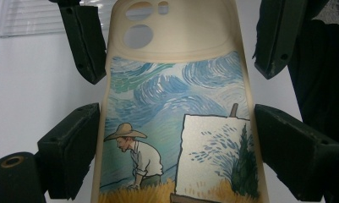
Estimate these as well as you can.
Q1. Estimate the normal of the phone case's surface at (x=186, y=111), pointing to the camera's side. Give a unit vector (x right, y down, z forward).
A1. (0.05, -0.33, -0.94)

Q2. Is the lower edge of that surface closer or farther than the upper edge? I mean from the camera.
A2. closer

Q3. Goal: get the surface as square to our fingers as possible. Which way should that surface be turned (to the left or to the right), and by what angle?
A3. 0°

